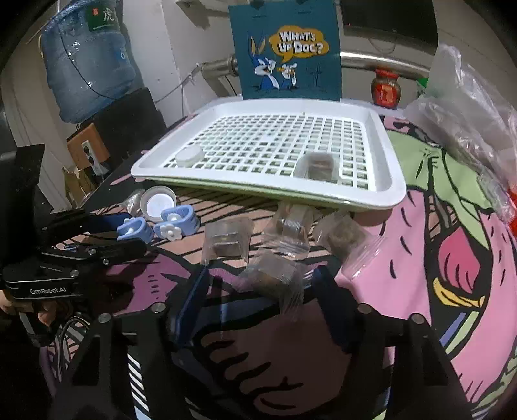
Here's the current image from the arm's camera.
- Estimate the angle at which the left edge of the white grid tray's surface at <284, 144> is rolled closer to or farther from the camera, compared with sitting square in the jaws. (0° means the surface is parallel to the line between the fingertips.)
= 9° farther from the camera
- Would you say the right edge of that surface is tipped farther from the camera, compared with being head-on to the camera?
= no
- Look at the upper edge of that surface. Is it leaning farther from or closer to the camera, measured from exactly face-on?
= farther from the camera
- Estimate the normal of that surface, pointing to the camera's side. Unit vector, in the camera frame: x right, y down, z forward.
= [-0.15, -0.69, -0.71]
